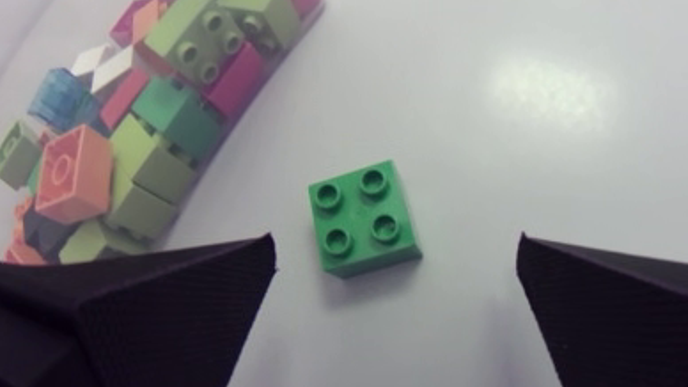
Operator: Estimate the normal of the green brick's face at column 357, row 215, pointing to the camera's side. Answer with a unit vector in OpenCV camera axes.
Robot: x=-0.26, y=-0.29, z=-0.92
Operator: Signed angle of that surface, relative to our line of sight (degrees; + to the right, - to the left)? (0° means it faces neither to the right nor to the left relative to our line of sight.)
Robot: -14
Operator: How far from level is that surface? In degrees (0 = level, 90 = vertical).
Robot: 3°
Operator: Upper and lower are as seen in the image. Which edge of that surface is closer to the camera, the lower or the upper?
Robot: lower
